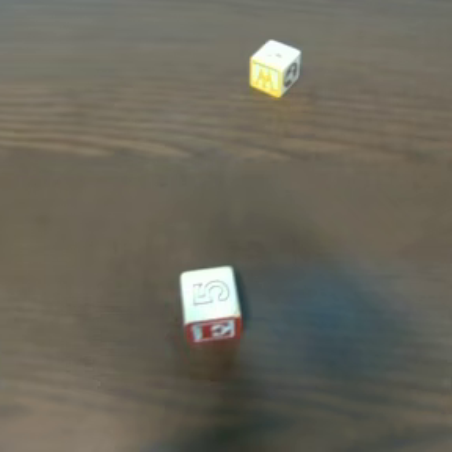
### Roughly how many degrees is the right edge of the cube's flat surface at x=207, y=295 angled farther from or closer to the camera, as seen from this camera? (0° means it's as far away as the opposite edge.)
3° closer.

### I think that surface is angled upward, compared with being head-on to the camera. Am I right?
Yes.

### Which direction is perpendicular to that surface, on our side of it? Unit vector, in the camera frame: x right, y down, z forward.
(-0.02, -0.54, -0.84)

